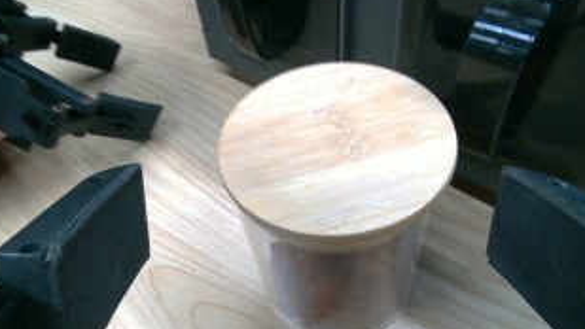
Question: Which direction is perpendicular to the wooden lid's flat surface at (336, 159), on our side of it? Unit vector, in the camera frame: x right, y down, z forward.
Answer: x=-0.11, y=-0.63, z=-0.77

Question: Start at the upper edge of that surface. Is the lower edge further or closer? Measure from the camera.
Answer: Closer.

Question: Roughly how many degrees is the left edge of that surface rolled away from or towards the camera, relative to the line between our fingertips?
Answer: 8° away from the camera.

